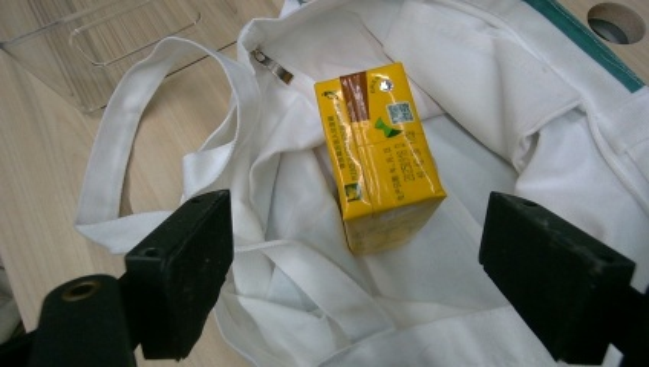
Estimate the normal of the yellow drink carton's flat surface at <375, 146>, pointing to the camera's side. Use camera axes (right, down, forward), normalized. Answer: x=-0.10, y=-0.32, z=-0.94
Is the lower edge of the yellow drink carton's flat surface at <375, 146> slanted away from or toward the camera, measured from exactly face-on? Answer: toward
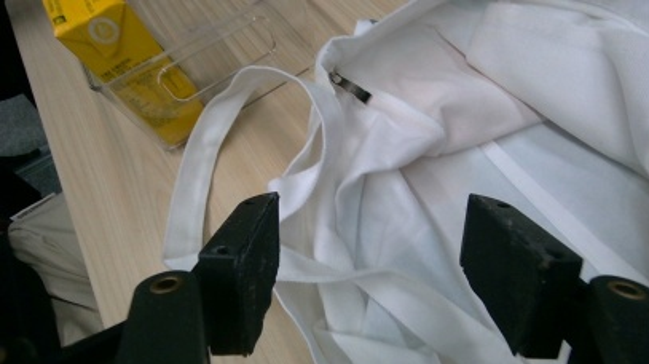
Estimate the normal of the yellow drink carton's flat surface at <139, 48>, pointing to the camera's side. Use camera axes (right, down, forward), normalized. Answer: x=0.56, y=0.67, z=-0.48
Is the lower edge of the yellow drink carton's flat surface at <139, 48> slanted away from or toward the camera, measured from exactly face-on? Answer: away
